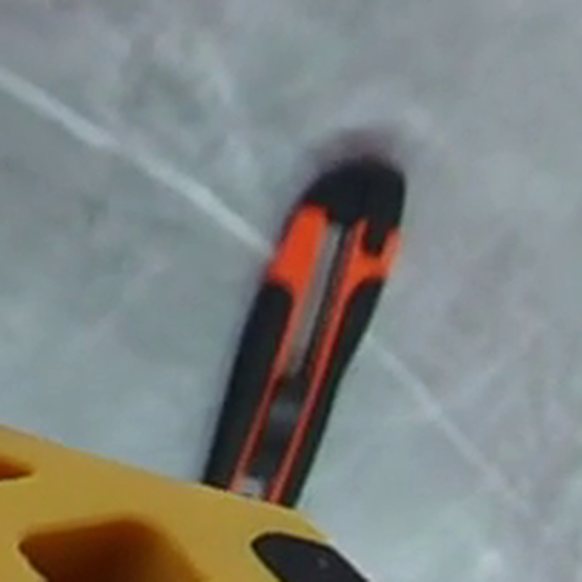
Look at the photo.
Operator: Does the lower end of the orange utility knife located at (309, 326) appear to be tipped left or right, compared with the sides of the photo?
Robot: left
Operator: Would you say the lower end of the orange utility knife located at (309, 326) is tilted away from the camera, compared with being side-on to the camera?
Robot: no
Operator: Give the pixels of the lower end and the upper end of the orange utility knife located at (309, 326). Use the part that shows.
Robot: (240, 493) and (365, 154)
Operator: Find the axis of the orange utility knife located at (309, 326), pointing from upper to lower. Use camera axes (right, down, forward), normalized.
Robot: (-0.31, 0.93, -0.21)
